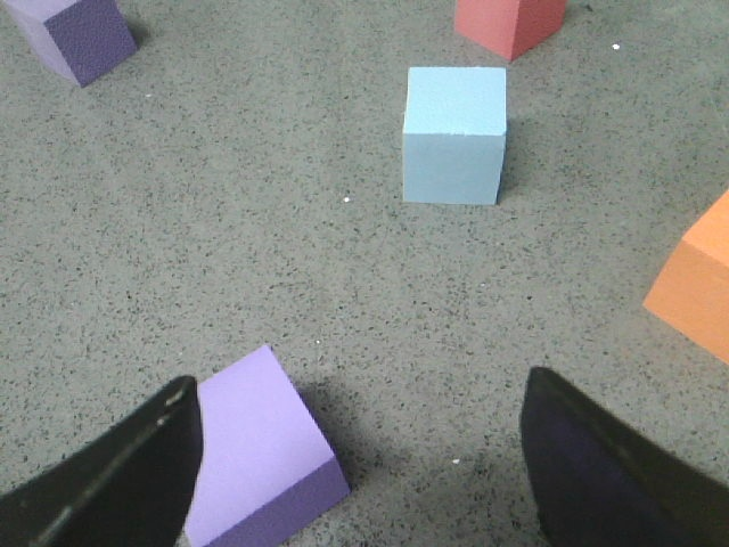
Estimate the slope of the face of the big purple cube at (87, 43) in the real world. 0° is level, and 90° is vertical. 89°
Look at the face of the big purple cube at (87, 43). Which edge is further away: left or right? right
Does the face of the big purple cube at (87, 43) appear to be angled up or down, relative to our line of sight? down
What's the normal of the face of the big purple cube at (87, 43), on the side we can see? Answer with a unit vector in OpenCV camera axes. (0.78, 0.47, -0.40)
